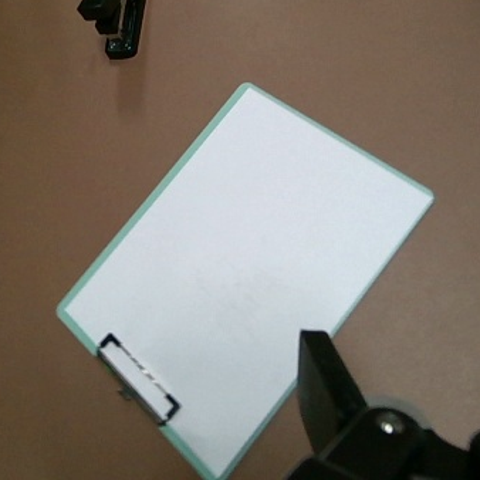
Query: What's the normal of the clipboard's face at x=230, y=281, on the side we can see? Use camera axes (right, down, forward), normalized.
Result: [-0.22, -0.25, -0.94]
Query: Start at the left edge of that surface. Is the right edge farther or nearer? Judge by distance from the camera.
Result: nearer
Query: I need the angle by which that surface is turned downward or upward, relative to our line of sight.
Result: up by 11°
